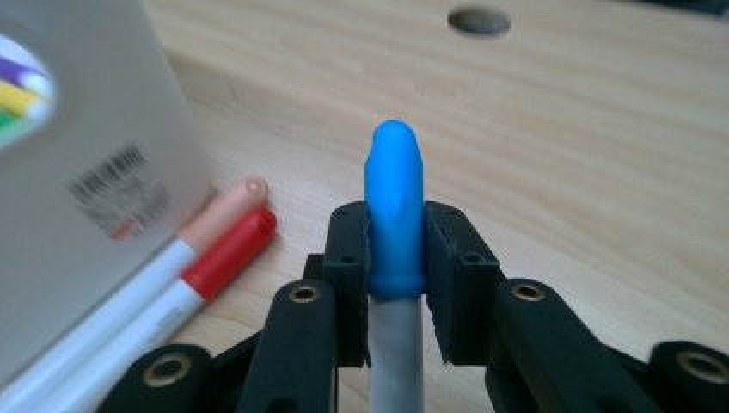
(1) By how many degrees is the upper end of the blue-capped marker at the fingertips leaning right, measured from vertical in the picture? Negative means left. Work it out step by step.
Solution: Ends: upper (x=397, y=121); lower (x=396, y=297)
Result: 0
